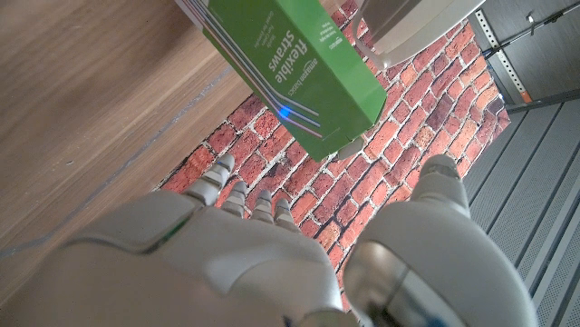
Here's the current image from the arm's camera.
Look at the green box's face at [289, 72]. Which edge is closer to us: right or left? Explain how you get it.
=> Normal (right, down, forward): [-0.51, 0.59, -0.63]
Result: the right edge
